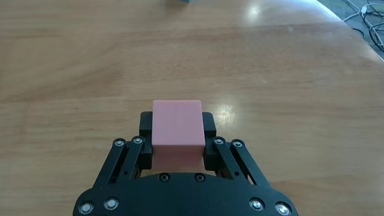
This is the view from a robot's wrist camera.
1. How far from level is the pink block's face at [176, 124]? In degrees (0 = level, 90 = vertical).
7 degrees
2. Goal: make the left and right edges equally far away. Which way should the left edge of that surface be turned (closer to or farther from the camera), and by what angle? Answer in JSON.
{"turn": "farther", "degrees": 2}
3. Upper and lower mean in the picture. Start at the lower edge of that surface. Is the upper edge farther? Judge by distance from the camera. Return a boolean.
true
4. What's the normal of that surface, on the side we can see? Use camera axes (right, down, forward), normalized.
[0.06, -0.63, -0.77]
